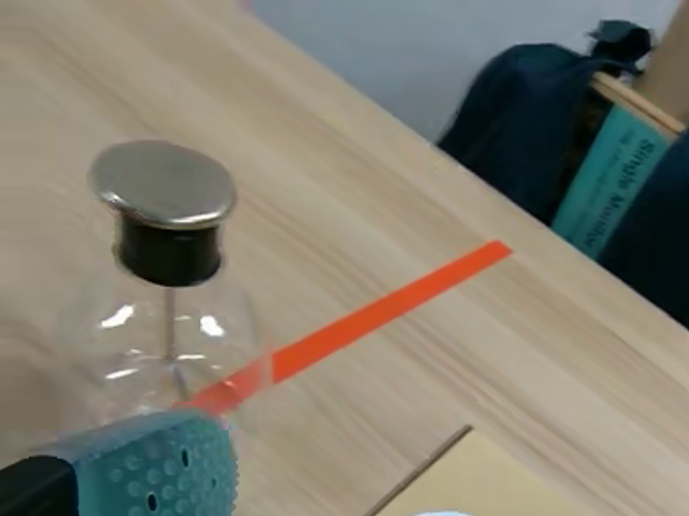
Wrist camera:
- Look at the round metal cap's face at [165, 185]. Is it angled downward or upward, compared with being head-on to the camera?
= up
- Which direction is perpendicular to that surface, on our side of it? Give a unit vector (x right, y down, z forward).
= [0.17, -0.72, -0.67]
